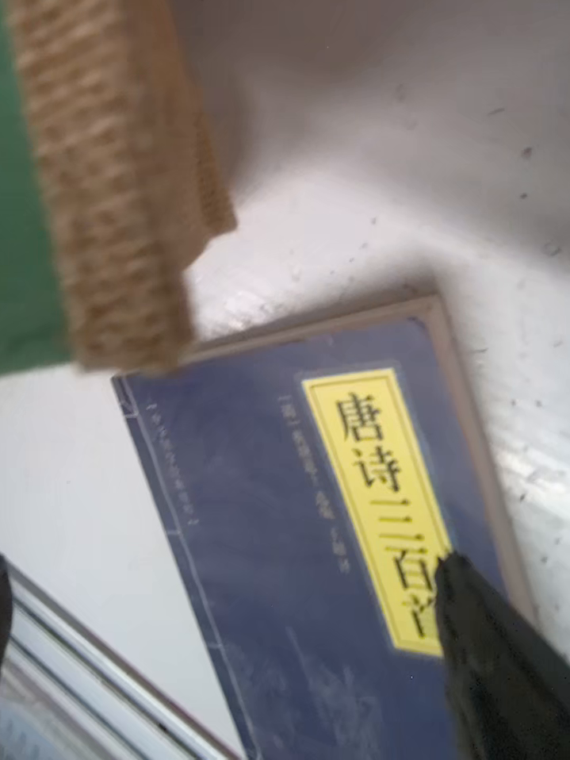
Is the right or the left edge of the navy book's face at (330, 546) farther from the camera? The left edge
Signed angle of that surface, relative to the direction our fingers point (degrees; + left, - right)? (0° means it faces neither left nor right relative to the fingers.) 30
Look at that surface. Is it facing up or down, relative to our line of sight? Down
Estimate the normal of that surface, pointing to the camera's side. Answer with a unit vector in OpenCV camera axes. x=-0.41, y=0.41, z=-0.81
